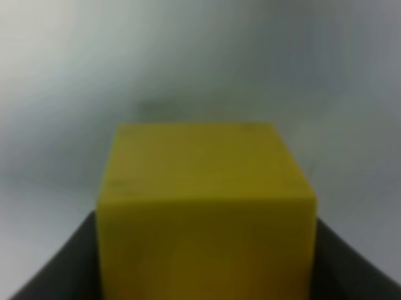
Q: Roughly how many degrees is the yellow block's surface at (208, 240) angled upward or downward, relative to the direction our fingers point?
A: 6° up
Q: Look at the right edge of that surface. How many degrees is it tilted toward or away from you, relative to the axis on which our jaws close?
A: 5° away
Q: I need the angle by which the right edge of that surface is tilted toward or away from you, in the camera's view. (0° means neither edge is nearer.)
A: 12° away
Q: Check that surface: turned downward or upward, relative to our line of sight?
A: Down
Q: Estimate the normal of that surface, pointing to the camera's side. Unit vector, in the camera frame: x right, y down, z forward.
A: x=0.17, y=0.36, z=-0.92
